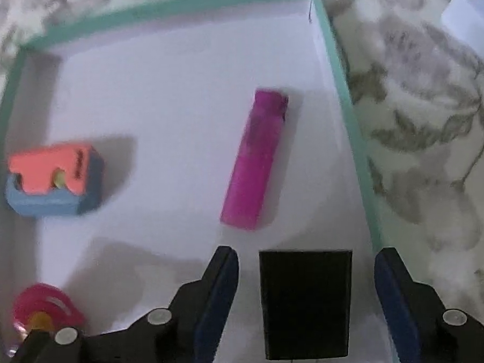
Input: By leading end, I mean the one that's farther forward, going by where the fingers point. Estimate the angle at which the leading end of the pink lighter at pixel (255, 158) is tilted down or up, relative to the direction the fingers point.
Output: 55° up
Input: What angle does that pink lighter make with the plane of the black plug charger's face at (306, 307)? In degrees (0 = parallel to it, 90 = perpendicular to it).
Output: 3°
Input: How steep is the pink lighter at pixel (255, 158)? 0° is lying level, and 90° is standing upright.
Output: 1°
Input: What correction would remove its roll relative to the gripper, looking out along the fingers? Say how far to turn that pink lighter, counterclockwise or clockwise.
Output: turn it 13° counterclockwise
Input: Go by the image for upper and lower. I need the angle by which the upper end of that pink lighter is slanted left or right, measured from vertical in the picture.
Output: 14° right
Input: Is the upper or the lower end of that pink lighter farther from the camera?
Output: upper
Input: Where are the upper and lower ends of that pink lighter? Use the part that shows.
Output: (274, 89) and (238, 228)
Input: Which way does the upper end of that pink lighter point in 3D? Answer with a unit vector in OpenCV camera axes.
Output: [0.24, -0.94, 0.25]
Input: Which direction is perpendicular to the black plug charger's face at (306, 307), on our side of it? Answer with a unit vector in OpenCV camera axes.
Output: [-0.06, -0.22, -0.97]
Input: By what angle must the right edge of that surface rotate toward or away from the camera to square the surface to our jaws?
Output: turn it 7° toward the camera
